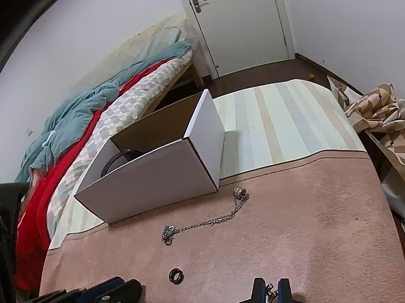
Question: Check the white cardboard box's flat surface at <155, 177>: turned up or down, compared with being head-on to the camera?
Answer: Down

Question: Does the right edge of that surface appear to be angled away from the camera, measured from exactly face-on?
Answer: No

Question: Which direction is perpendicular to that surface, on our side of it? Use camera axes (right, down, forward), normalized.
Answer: x=-0.11, y=0.60, z=-0.79

